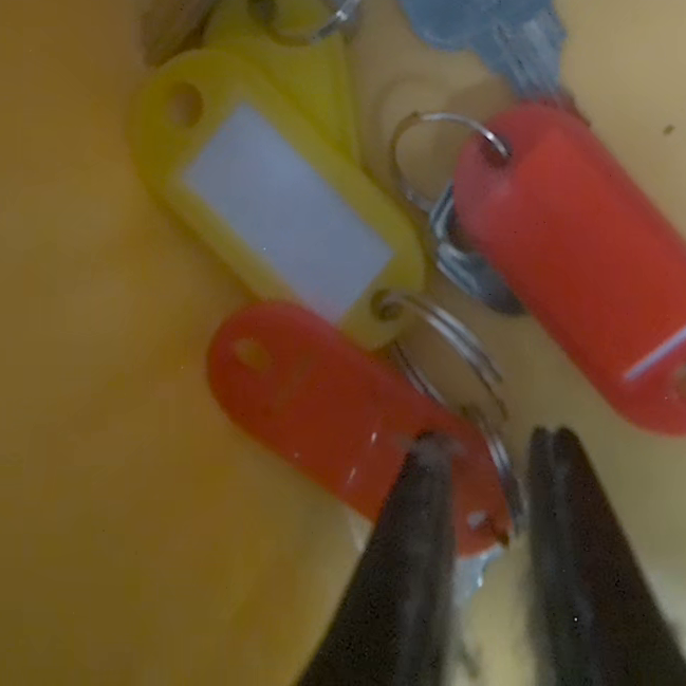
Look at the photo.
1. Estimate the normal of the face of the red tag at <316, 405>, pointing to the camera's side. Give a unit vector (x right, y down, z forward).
x=-0.30, y=0.50, z=-0.81
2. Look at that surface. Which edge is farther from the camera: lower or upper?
Lower
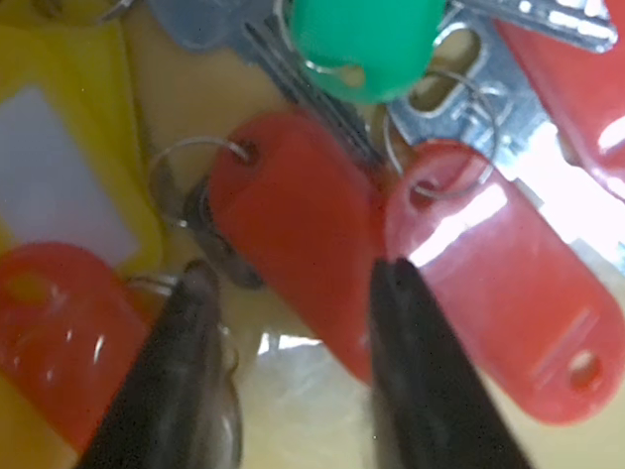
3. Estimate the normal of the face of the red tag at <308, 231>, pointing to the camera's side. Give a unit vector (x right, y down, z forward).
x=0.00, y=0.40, z=-0.92
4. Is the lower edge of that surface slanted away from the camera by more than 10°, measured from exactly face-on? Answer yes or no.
Yes
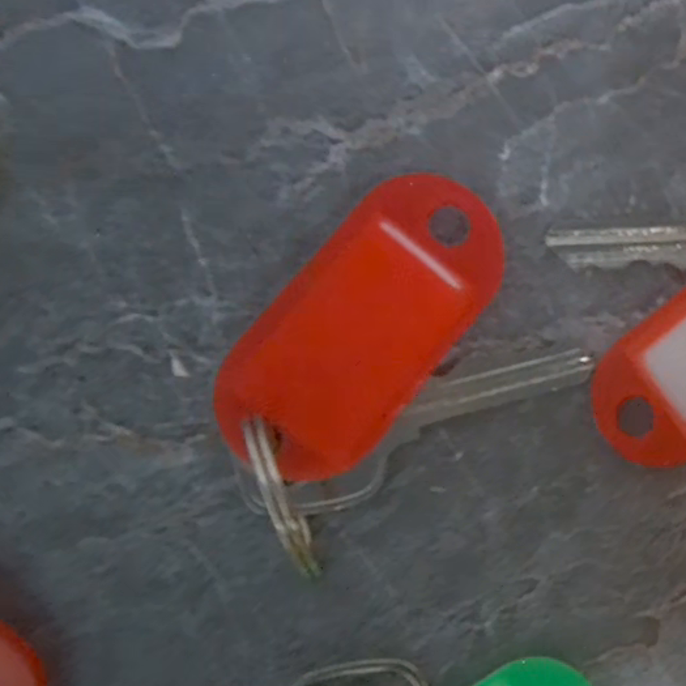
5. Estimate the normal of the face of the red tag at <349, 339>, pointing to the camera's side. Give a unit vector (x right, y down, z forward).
x=-0.12, y=-0.11, z=-0.99
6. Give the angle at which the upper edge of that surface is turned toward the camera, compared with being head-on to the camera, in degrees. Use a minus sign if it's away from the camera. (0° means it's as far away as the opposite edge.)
-6
